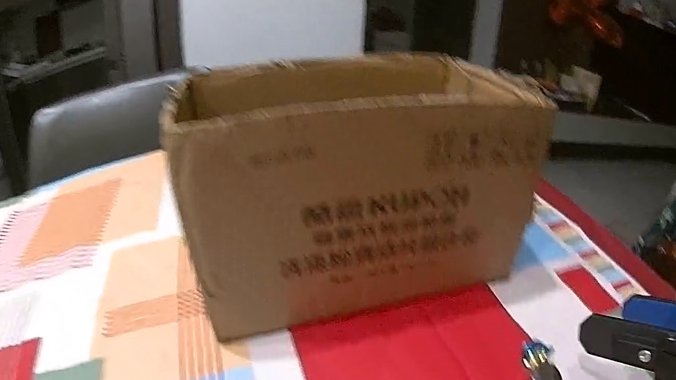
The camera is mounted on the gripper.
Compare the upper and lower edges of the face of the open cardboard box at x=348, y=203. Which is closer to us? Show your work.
Normal (right, down, forward): [0.25, 0.47, -0.84]
Result: upper
